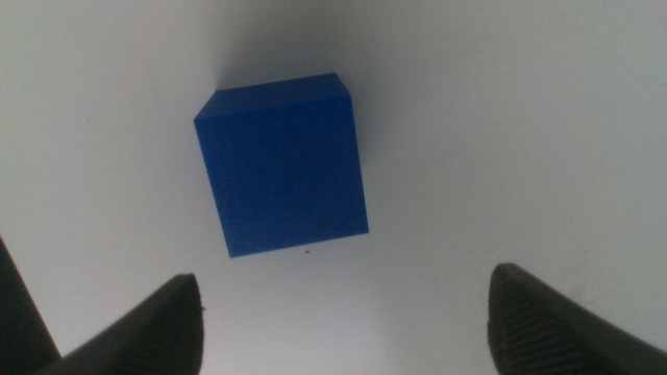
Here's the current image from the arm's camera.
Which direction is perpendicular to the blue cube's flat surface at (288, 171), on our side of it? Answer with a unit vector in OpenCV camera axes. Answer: (0.06, 0.26, -0.96)
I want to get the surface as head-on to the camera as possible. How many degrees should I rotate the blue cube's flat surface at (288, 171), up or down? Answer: turn it 13 deg up
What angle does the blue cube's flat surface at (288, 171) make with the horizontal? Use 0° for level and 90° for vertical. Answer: 5 deg
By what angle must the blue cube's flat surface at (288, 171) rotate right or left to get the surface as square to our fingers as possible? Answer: turn it 4 deg left
